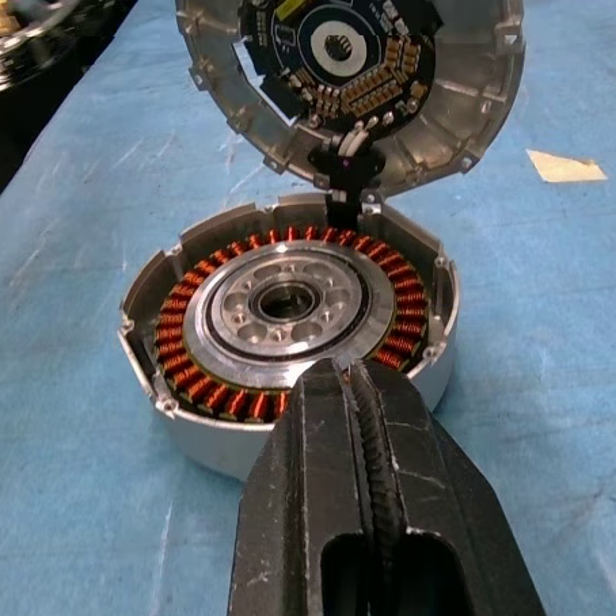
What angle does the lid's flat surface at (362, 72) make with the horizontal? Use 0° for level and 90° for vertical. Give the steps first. Normal (right, down, forward): x=-0.38, y=0.71, z=-0.60
Up: x=-0.14, y=-0.71, z=-0.69
Result: 88°
